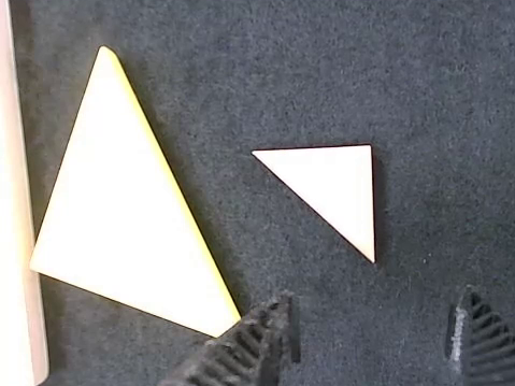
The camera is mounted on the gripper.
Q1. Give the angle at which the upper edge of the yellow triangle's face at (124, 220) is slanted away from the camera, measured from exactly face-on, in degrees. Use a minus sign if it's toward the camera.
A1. -3

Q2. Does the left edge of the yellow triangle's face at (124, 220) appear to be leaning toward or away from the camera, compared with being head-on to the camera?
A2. Away.

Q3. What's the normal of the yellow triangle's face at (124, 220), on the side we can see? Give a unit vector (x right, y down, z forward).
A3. (-0.19, -0.01, -0.98)

